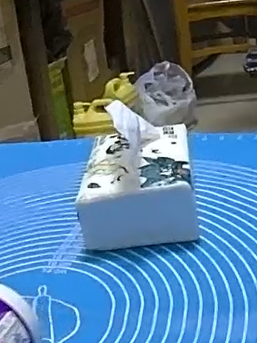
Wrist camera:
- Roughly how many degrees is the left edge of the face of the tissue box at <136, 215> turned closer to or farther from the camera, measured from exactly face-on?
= 5 degrees farther
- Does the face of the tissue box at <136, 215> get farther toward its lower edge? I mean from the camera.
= yep
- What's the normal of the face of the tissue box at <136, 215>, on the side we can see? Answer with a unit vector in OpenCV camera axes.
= (-0.09, 0.36, -0.93)
